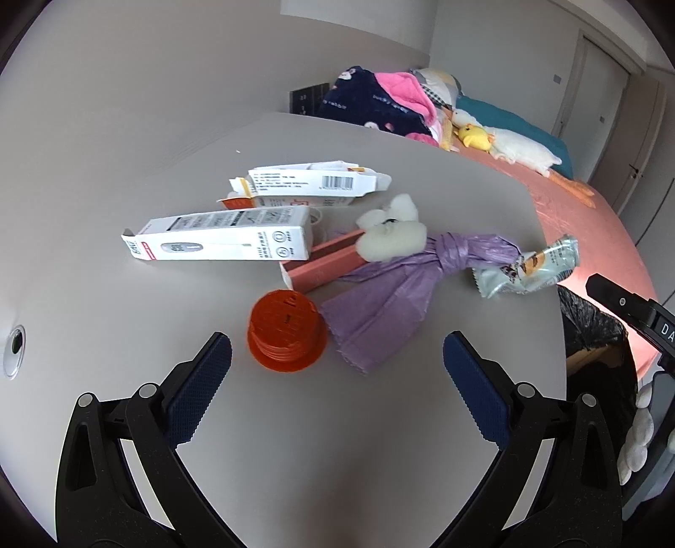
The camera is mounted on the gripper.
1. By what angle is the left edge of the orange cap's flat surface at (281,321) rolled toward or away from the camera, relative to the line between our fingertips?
toward the camera by 5 degrees
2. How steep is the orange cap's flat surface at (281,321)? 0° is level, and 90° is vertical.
2 degrees
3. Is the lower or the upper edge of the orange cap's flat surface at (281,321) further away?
the upper edge
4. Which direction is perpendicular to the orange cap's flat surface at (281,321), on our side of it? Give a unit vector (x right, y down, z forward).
(0.10, -0.62, -0.78)
